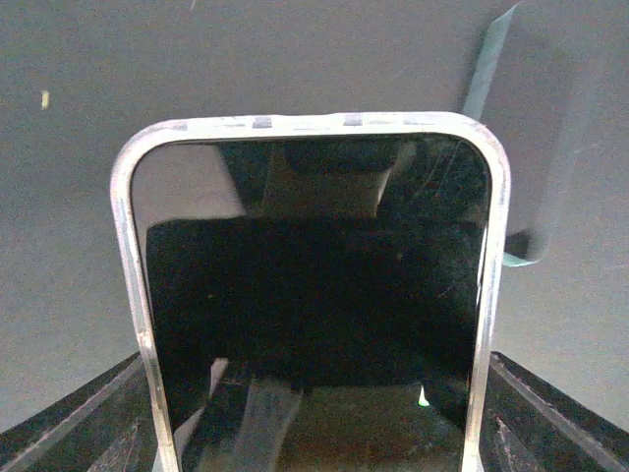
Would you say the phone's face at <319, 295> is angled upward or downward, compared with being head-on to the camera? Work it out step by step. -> Normal (right, down, forward): [-0.01, 0.19, -0.98]
Result: Down
